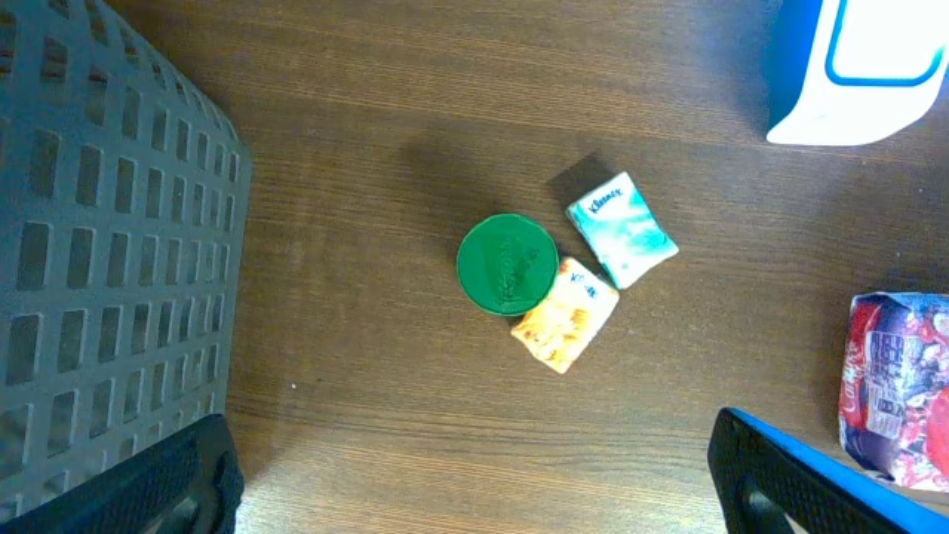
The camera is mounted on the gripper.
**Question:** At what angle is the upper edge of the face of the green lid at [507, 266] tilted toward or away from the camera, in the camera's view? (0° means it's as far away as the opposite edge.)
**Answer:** 0 degrees.

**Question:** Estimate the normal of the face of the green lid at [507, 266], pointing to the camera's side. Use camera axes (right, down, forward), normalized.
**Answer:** [-0.03, 0.00, -1.00]

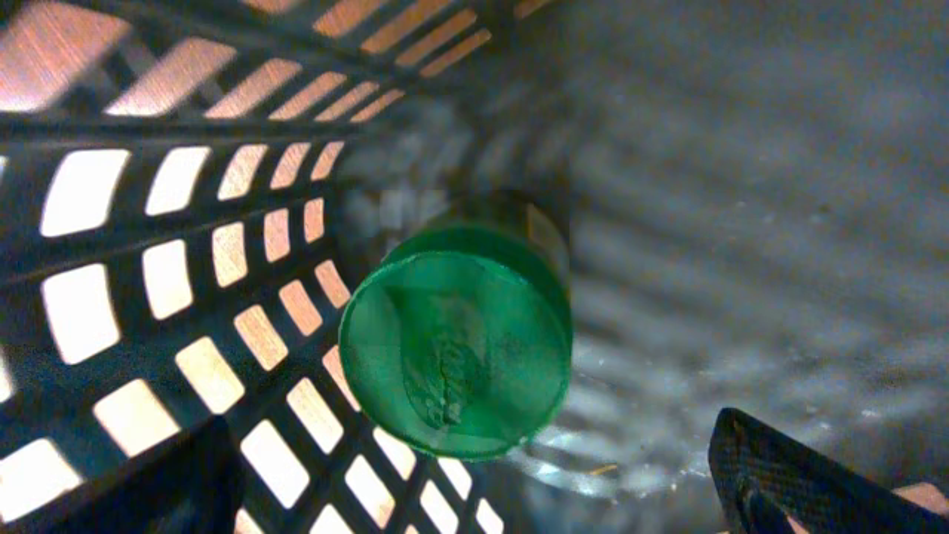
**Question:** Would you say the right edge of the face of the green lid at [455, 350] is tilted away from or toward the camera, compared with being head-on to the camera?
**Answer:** Toward the camera.

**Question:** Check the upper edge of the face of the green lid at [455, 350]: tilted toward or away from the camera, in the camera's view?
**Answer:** Toward the camera.

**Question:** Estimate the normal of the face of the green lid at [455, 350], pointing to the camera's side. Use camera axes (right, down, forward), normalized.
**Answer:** [-0.15, 0.28, -0.95]

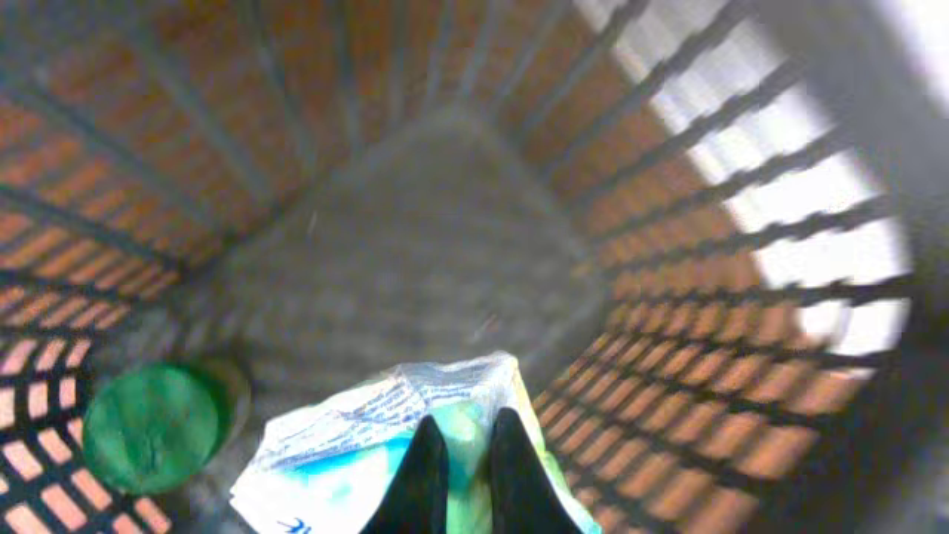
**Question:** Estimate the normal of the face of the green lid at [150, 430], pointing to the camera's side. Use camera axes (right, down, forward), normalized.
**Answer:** [0.22, -0.12, -0.97]

